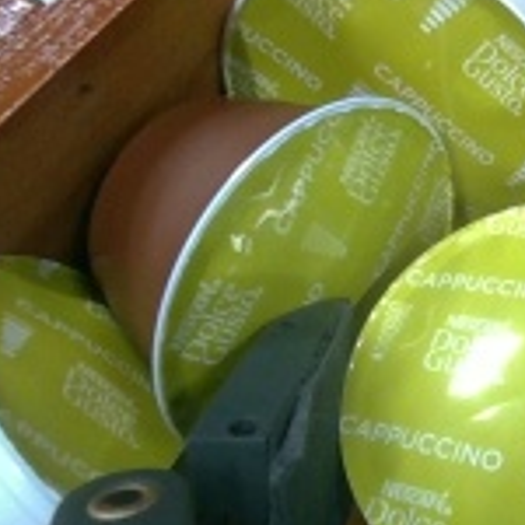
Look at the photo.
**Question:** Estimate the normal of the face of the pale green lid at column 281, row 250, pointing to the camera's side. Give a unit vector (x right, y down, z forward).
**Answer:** x=0.62, y=0.35, z=-0.70

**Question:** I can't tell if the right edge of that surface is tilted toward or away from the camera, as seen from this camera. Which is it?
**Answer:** Away

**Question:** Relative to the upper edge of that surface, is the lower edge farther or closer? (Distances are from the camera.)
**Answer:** Farther

